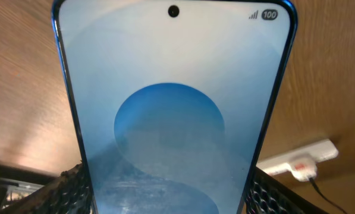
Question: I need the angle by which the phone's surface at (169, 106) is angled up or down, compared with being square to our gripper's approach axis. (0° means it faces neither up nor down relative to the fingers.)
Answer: Up by 1 degree

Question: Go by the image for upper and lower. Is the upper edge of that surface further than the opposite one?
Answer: Nope

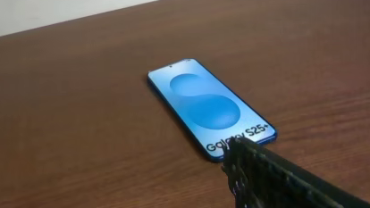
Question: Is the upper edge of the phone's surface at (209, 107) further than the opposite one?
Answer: Yep

